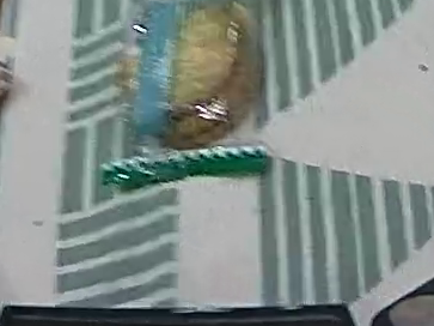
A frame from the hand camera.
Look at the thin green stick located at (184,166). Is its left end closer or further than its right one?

further

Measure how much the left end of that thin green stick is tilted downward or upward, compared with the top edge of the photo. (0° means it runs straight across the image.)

6° downward

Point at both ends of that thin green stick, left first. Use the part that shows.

(98,175) and (270,156)

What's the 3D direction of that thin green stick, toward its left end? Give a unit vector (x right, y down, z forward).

[-0.89, 0.10, 0.45]

